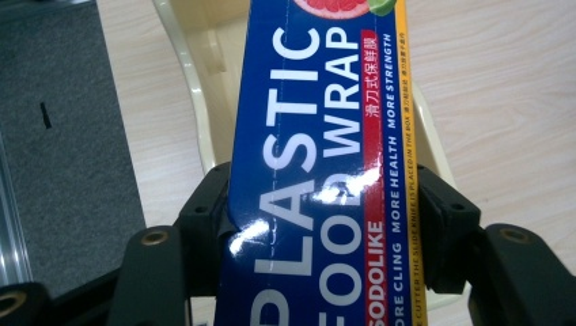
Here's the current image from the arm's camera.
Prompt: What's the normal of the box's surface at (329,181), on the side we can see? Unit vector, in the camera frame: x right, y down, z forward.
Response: x=0.01, y=-0.31, z=-0.95

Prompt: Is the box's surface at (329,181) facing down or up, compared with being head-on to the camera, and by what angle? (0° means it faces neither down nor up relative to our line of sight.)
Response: up by 15 deg

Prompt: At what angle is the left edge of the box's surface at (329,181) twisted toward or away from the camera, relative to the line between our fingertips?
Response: toward by 1 deg

